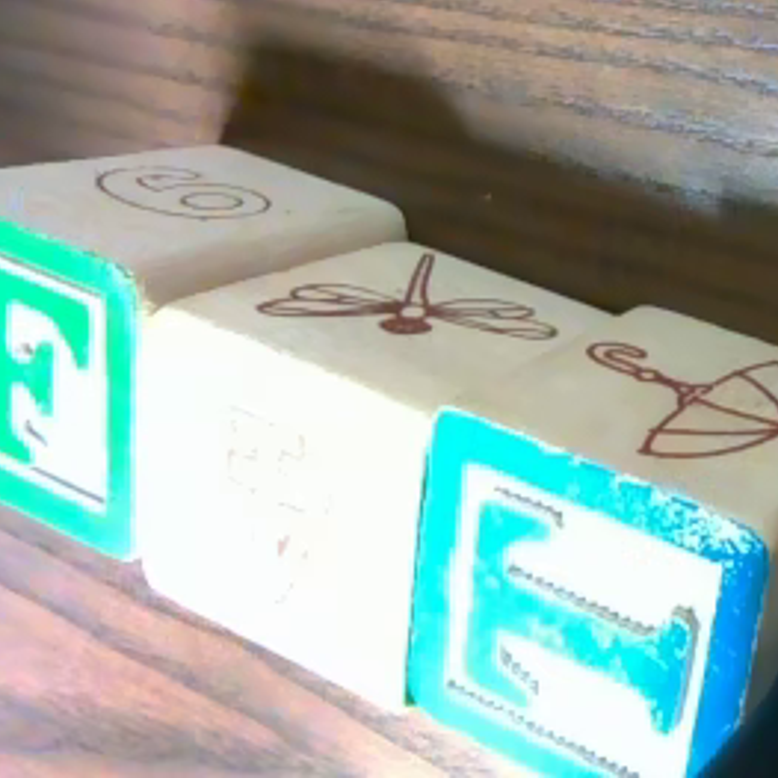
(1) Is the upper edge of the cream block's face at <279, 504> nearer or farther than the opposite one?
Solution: Nearer.
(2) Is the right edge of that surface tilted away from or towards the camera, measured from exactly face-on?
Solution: Towards.
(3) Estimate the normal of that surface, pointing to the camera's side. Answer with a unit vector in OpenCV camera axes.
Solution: (-0.70, 0.27, -0.67)
